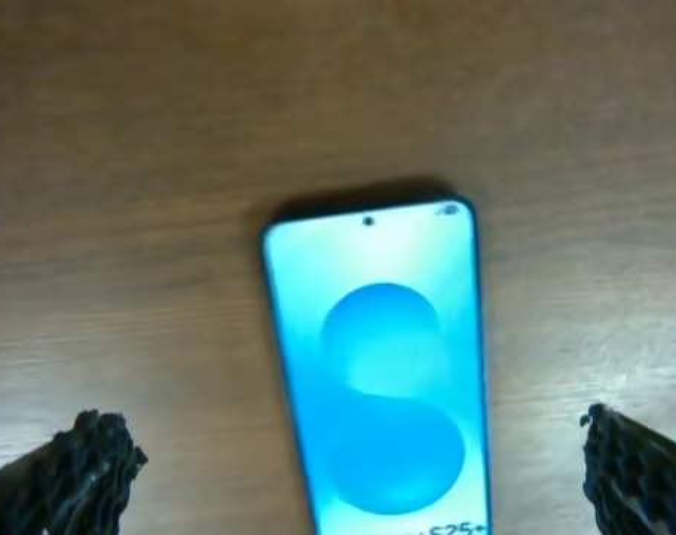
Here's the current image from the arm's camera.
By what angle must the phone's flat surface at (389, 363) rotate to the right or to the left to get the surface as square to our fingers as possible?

Turn it 5° left

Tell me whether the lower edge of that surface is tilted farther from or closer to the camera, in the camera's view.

Farther

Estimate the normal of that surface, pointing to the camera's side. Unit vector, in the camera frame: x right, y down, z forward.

x=0.03, y=0.25, z=-0.97

